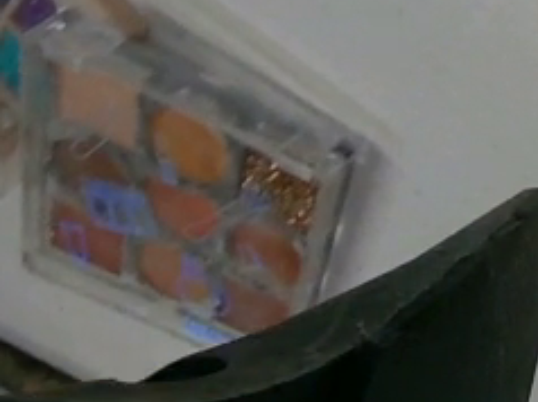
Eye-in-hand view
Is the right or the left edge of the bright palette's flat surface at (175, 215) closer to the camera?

the right edge

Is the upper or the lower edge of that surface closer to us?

the upper edge

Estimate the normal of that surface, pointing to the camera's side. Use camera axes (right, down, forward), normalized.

(-0.52, 0.57, -0.64)

